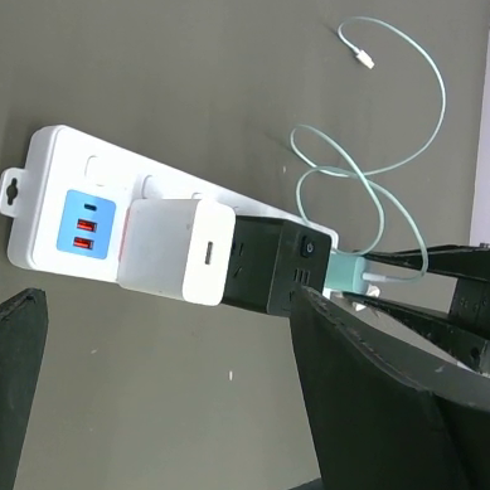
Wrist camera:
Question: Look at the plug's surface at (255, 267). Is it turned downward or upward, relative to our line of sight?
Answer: upward

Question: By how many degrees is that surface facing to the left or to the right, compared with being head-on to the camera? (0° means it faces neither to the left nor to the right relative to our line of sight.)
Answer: to the left by 35 degrees

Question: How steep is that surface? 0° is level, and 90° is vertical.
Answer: 87 degrees

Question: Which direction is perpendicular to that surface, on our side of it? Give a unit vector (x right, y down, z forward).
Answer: [-0.58, -0.15, -0.80]

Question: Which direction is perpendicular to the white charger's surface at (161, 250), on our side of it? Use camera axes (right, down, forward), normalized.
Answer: [-0.60, -0.17, -0.78]

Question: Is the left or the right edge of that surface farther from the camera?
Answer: the left edge

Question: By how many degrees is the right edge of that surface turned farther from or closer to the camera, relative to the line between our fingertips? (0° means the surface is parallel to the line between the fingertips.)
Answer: closer to the camera by 45 degrees

